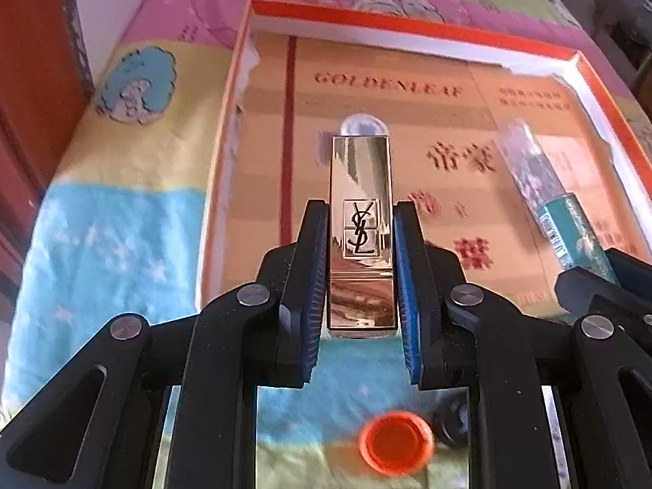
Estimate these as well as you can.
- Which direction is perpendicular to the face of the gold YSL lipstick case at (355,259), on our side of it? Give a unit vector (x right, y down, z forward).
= x=-0.08, y=-0.24, z=-0.97
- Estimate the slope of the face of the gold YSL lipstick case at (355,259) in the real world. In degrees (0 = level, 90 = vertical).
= 18 degrees
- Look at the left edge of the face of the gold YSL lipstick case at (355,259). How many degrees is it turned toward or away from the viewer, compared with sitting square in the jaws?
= 1 degree away from the viewer
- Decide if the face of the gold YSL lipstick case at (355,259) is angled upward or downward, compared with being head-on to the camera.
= upward
